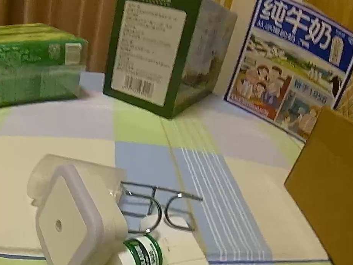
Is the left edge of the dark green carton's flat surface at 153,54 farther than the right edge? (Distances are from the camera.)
yes
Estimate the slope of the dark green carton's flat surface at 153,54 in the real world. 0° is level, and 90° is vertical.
89°
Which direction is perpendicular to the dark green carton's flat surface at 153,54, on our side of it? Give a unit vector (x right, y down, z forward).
x=-0.36, y=0.30, z=-0.89
